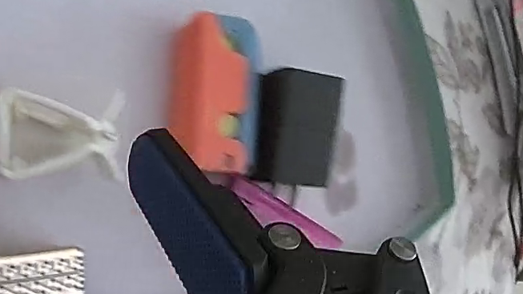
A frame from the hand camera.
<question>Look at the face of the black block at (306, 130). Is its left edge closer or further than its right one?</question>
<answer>closer</answer>
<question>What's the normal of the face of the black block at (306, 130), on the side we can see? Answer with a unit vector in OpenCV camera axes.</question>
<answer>(0.52, 0.06, -0.85)</answer>
